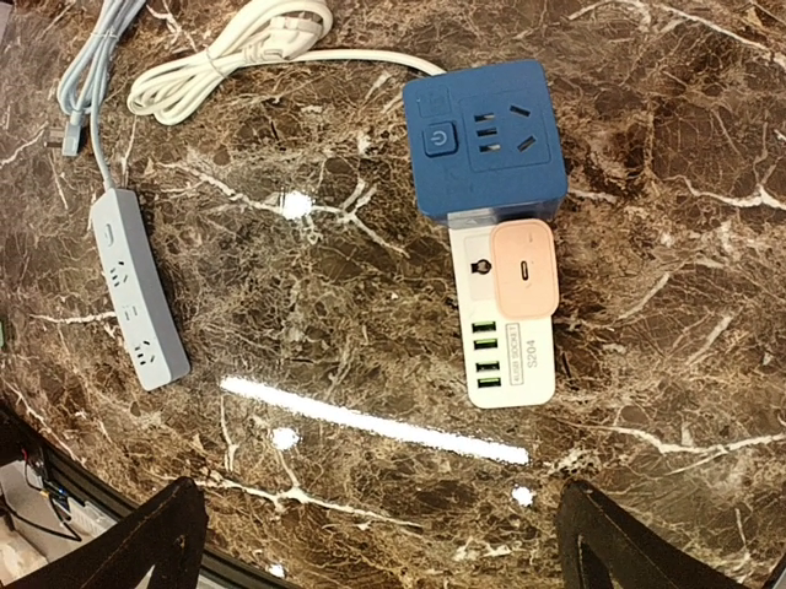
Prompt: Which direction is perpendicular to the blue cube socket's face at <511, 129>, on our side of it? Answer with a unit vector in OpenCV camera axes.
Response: [-0.30, 0.06, -0.95]

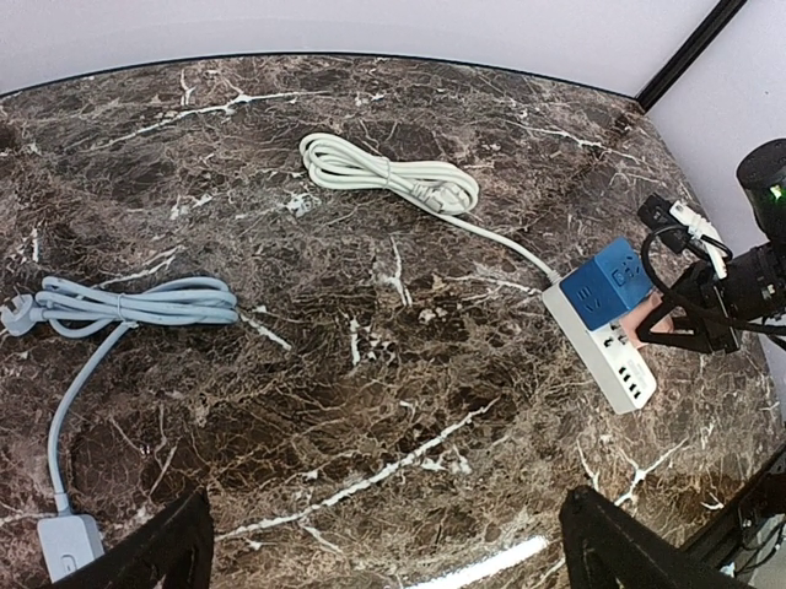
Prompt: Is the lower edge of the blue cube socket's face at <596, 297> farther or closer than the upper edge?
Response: farther

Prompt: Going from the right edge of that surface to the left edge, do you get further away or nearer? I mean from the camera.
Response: further away

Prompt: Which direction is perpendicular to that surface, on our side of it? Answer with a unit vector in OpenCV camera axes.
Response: [-0.80, 0.44, -0.41]

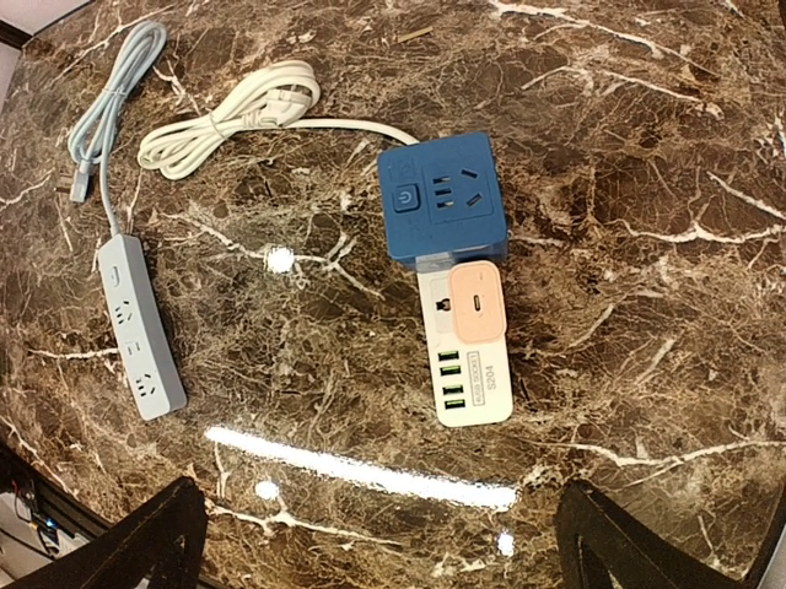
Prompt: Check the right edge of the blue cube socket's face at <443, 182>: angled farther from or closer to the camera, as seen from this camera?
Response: closer

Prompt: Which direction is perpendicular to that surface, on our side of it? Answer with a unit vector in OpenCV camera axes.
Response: [-0.26, -0.07, -0.96]

